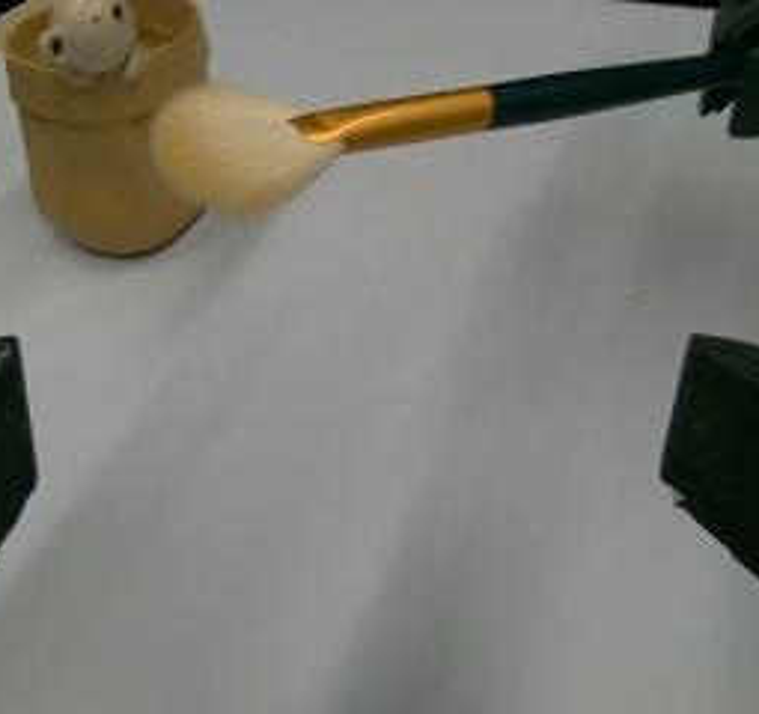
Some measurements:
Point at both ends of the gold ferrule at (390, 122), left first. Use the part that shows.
(291, 134) and (492, 110)
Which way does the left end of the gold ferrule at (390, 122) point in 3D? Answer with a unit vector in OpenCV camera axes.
[-0.83, 0.25, -0.49]
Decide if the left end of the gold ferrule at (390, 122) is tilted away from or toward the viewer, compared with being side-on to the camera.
toward
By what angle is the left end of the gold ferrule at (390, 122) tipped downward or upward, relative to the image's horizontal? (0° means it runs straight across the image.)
7° down
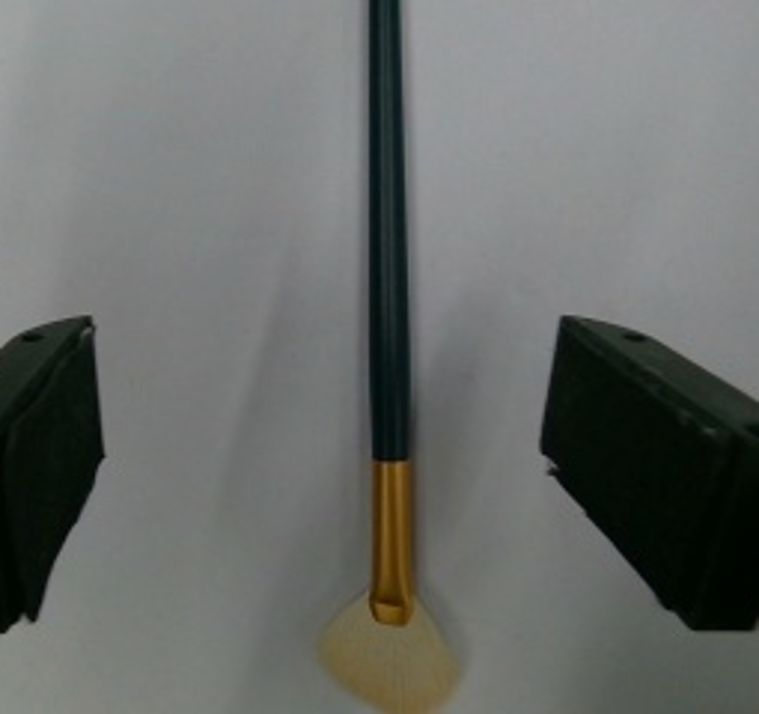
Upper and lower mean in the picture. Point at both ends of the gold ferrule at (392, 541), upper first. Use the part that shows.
(391, 462) and (393, 625)
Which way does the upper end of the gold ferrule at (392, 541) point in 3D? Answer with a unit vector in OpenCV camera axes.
[-0.02, -0.99, -0.16]
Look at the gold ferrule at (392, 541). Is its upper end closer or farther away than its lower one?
closer
